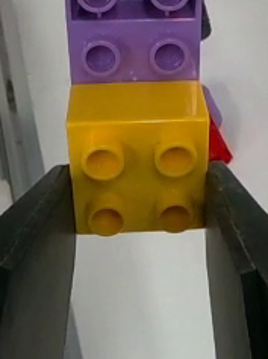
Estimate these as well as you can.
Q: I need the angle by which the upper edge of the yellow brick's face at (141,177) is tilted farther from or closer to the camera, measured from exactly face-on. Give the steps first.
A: Normal (right, down, forward): [0.02, 0.48, -0.88]
Result: Closer to the camera by 29 degrees.
